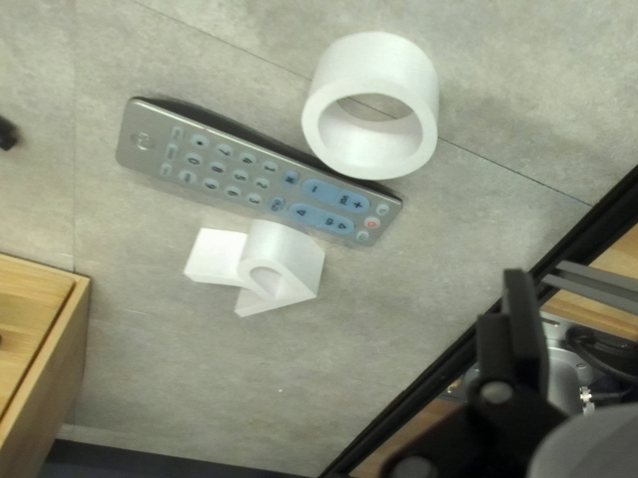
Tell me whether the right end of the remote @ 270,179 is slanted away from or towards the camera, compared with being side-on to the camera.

Away.

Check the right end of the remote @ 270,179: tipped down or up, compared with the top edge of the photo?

Down.

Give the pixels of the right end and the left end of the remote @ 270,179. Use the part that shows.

393,230 and 121,118

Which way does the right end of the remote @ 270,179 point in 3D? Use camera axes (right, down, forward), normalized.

(0.91, 0.34, 0.24)

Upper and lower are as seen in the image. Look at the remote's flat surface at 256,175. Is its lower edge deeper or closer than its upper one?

Deeper.

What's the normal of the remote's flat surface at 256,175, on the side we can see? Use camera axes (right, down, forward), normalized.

(-0.08, 0.74, -0.67)

